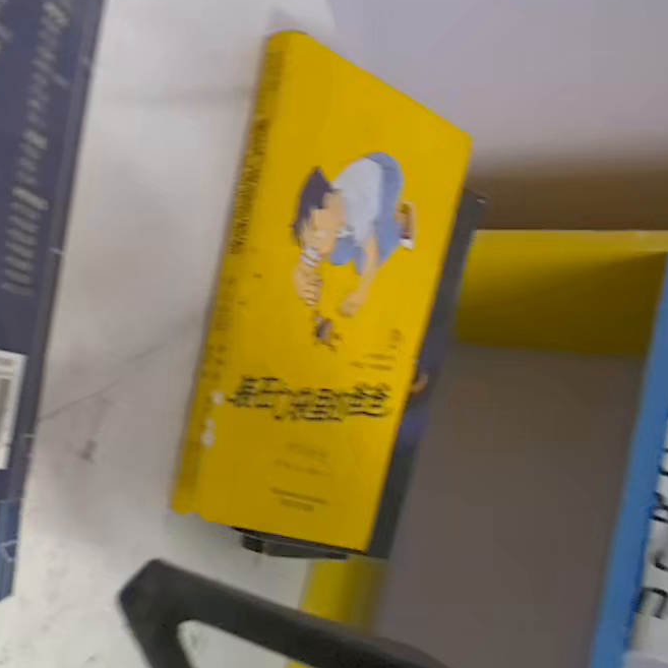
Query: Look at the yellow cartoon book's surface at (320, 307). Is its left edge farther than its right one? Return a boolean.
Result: false
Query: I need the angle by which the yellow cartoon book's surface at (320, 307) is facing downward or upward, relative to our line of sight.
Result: 6 deg downward
